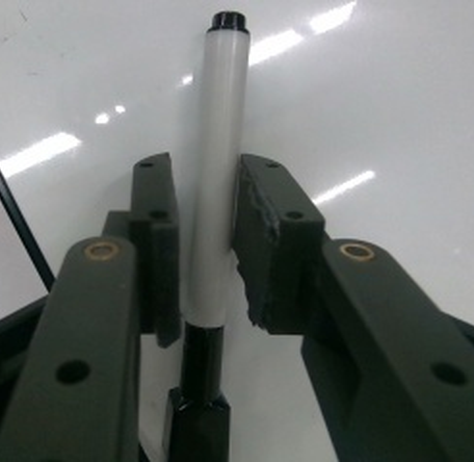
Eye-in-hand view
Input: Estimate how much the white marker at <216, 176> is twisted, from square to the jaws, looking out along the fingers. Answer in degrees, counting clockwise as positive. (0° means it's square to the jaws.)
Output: 4
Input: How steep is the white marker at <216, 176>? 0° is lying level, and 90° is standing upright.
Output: 40 degrees
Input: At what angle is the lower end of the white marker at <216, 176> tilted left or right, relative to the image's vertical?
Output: 5 degrees left
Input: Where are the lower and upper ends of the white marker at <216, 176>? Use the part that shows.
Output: <203, 326> and <230, 12>
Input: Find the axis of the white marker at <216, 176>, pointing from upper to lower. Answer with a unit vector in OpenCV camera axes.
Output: (-0.09, 0.98, 0.17)
